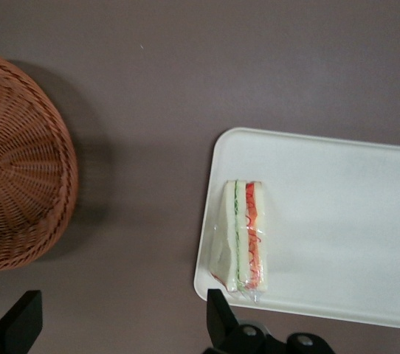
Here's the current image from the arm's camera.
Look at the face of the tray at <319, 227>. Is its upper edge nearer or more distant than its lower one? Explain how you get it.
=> Normal (right, down, forward): (0.05, 0.20, -0.98)
Result: nearer
